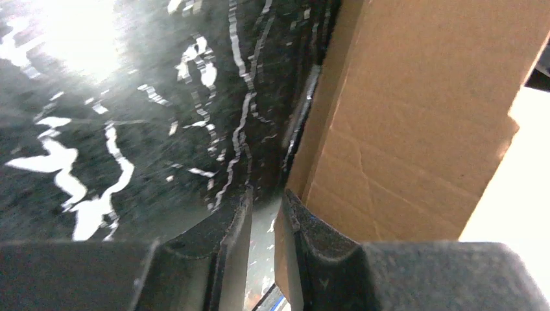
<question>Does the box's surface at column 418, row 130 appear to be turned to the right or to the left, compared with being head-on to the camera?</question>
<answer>left</answer>
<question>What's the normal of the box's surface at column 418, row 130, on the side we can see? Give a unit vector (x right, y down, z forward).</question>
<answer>[-0.62, 0.16, -0.77]</answer>
